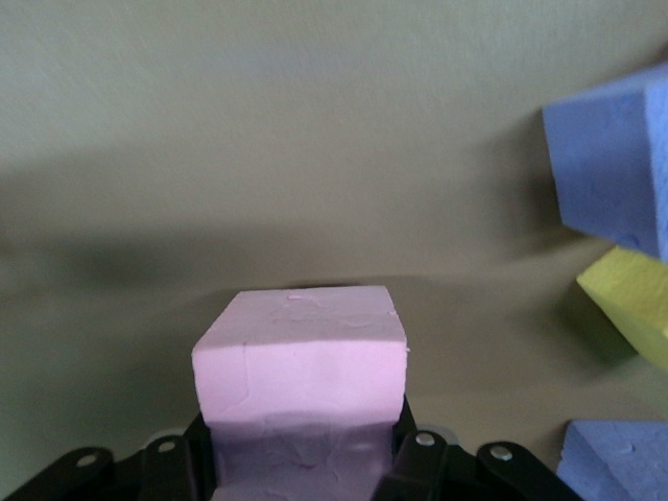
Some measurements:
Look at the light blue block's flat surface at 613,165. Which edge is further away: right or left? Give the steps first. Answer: Normal (right, down, forward): [-0.96, 0.27, 0.03]
Result: the left edge
